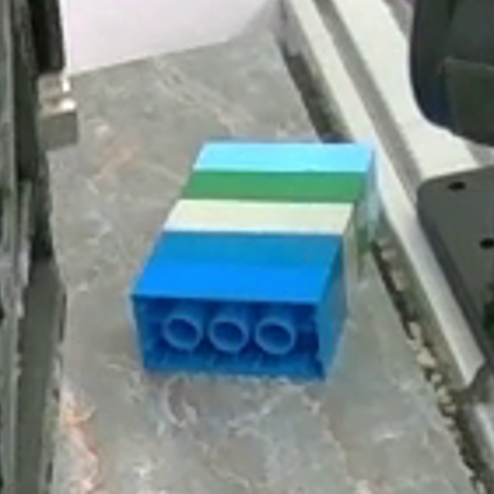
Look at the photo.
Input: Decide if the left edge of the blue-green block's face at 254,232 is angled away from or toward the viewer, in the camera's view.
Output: Away.
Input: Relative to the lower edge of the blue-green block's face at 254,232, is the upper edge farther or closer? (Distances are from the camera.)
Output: Farther.
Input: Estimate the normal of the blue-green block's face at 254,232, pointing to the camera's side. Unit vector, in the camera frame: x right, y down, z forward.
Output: (-0.09, -0.84, -0.54)
